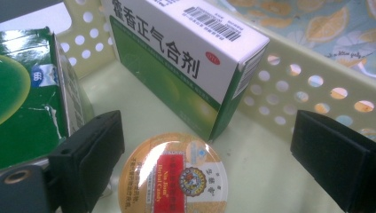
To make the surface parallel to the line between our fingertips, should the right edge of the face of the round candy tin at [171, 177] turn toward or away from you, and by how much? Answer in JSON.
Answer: {"turn": "toward", "degrees": 5}
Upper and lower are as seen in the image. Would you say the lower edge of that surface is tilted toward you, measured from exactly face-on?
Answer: Yes.
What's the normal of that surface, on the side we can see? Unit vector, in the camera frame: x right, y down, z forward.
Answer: x=0.08, y=-0.53, z=-0.84
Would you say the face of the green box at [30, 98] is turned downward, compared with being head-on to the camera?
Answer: No.
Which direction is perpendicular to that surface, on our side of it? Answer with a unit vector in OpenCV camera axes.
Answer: x=0.15, y=-0.58, z=-0.80
